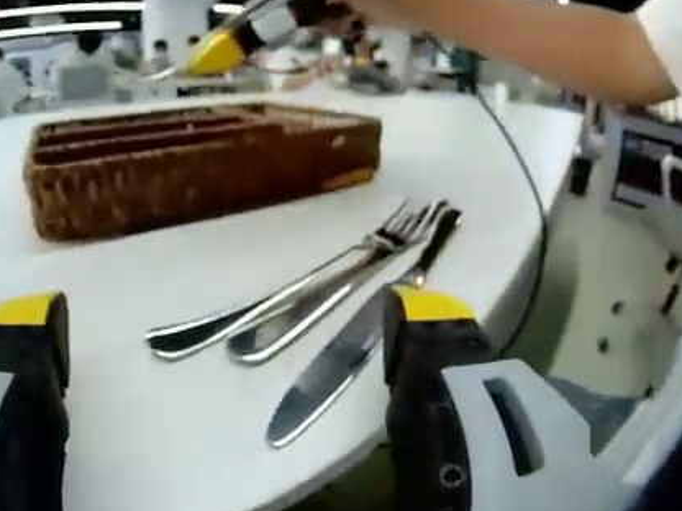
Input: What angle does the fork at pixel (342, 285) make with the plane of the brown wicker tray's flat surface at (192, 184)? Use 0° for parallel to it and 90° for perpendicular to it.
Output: 9 degrees.
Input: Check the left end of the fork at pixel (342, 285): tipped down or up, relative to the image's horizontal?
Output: Down.
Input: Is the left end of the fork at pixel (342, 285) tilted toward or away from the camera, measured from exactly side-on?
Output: Toward the camera.
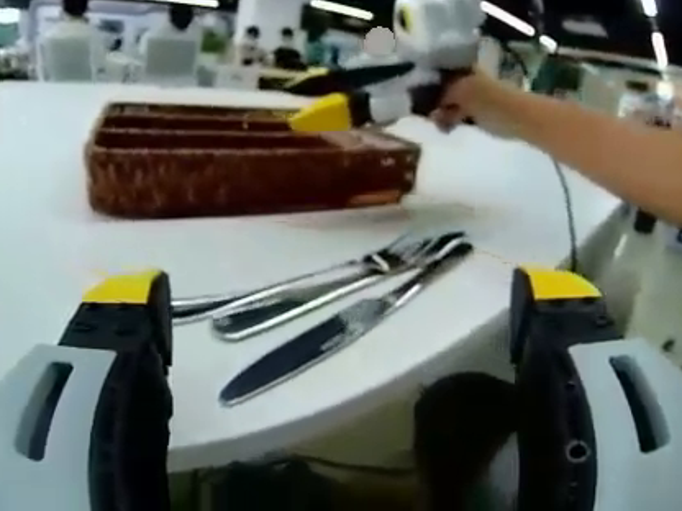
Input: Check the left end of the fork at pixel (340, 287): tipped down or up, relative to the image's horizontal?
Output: Down.
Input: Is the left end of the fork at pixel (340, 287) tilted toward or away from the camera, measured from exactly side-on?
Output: Toward the camera.
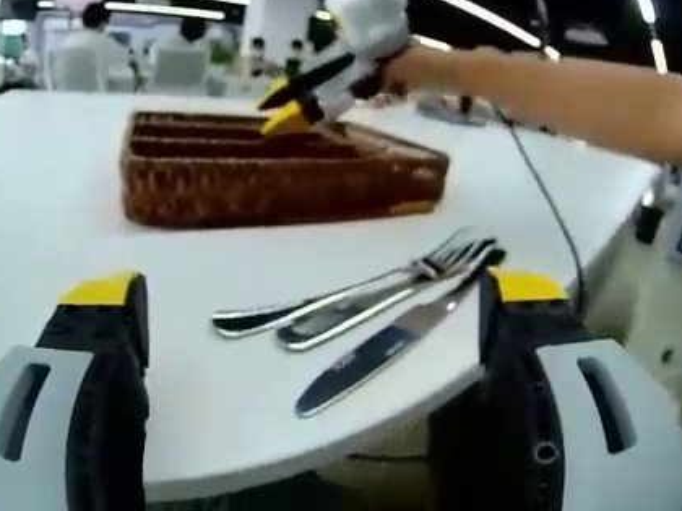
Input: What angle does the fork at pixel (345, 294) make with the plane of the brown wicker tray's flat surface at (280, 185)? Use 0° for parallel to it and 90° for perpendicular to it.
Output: 5 degrees.
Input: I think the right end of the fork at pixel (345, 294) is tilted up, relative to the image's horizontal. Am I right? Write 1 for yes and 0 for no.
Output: 1
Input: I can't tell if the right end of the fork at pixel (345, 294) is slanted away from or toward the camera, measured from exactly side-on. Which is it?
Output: Away from the camera.
